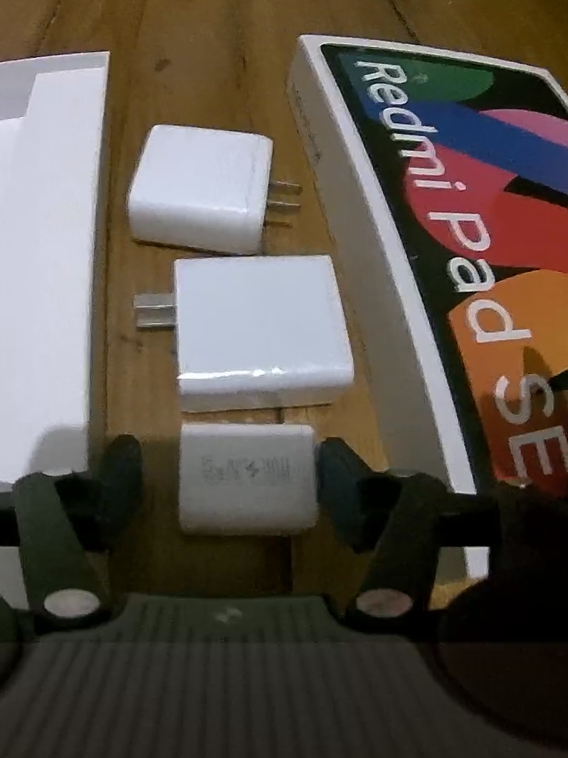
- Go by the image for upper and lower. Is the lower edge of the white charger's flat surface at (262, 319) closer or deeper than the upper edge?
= Closer
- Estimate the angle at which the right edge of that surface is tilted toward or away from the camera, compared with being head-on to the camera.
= 8° away
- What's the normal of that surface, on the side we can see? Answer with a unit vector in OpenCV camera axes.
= [0.16, -0.36, -0.92]
